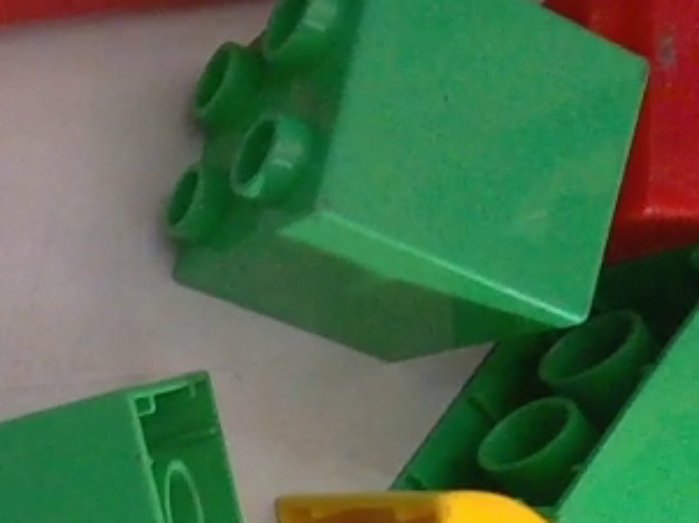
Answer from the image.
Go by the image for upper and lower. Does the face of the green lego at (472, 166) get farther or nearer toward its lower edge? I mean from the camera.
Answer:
nearer
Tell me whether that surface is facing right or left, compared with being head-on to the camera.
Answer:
right
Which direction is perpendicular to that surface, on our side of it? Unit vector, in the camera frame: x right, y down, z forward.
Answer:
[0.60, -0.21, -0.77]
